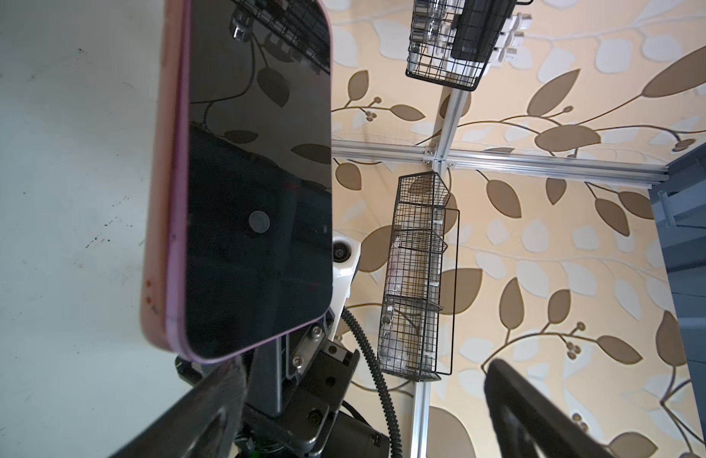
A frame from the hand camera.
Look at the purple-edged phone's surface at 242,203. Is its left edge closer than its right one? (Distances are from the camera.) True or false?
true
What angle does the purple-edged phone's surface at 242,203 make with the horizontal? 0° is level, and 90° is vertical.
24 degrees
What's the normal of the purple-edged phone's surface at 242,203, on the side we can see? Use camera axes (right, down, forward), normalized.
x=0.84, y=-0.06, z=-0.54
